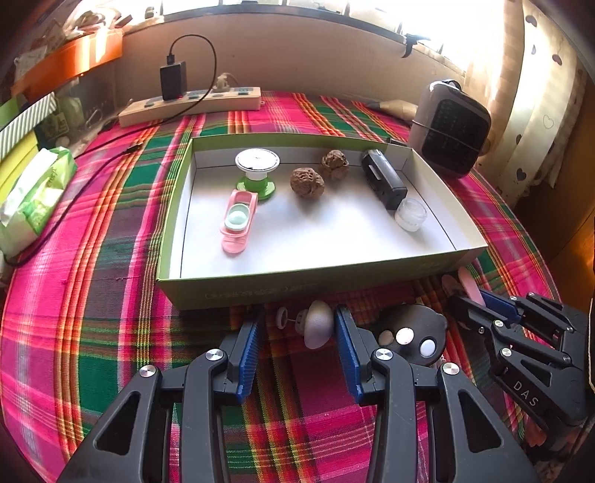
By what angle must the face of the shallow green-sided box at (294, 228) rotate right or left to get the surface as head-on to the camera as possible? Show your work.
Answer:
Normal (right, down, forward): x=0.15, y=-0.61, z=-0.78
Result: Turn it 11 degrees left
